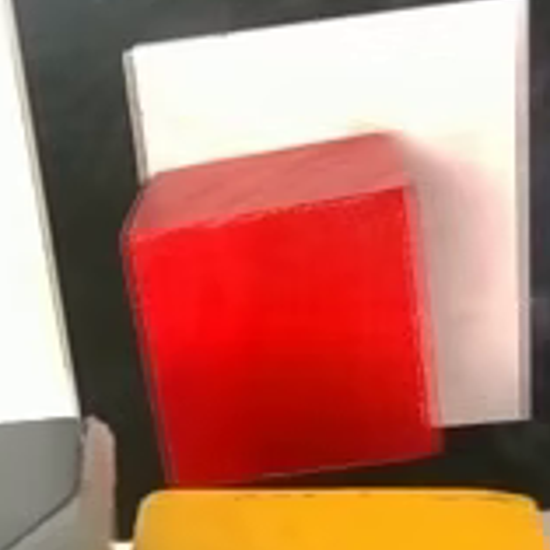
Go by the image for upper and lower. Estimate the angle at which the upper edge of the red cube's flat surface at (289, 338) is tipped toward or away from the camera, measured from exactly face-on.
toward by 19°
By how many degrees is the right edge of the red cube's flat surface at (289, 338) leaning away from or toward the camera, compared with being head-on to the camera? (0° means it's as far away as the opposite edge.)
toward by 2°
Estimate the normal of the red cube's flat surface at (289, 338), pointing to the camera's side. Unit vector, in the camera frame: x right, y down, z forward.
(-0.05, 0.29, -0.96)
